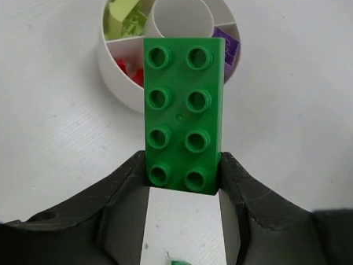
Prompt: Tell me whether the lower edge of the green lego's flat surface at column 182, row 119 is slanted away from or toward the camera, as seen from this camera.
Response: Away from the camera

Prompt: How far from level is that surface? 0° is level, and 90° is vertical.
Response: 39 degrees

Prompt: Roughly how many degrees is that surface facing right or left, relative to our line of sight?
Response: Left by 13 degrees

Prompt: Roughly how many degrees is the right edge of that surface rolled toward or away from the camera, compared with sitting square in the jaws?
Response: Toward the camera by 10 degrees

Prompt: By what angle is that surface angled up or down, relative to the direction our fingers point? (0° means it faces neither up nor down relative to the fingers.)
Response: Up by 41 degrees

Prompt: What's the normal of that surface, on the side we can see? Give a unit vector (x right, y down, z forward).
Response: x=-0.23, y=0.20, z=-0.95

